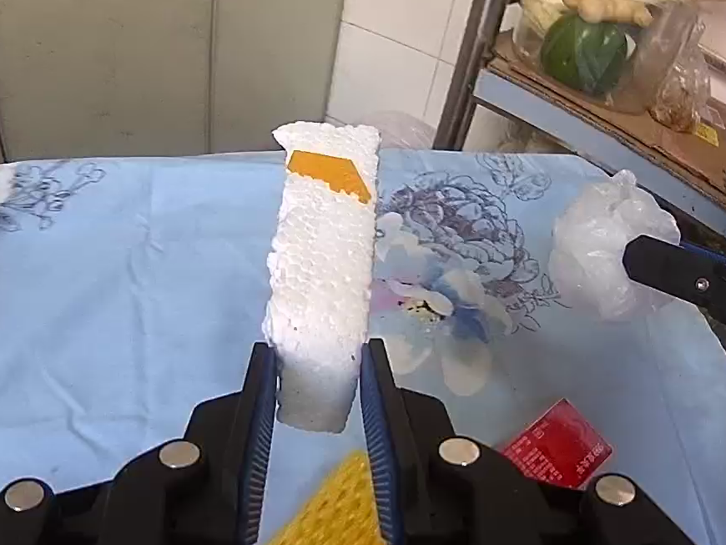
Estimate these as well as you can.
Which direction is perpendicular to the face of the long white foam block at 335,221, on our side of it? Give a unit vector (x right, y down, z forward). x=0.22, y=-0.55, z=-0.81
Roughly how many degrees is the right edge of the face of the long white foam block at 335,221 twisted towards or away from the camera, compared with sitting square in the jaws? away from the camera by 8 degrees
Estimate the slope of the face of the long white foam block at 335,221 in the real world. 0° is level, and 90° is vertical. 11 degrees
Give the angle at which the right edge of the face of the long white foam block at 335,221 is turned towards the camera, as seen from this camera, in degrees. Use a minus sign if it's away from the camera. -13
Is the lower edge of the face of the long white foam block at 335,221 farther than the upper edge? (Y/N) N
